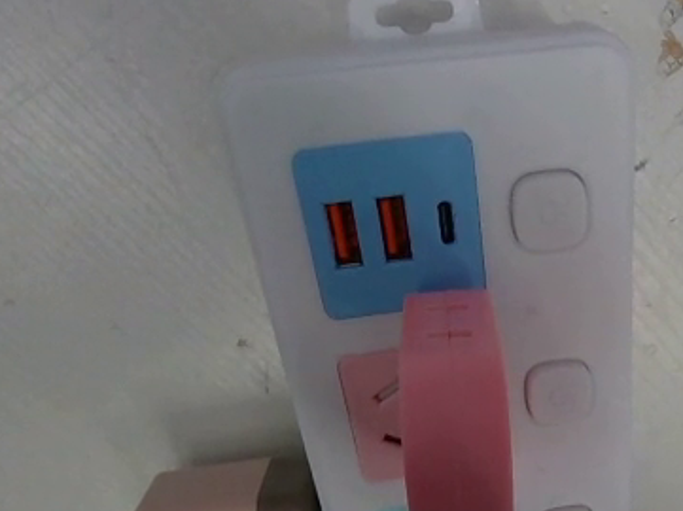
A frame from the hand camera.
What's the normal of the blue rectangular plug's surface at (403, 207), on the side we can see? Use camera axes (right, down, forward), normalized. x=-0.09, y=0.28, z=-0.96
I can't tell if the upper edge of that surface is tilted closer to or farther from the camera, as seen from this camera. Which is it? closer
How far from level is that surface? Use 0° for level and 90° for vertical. 4 degrees
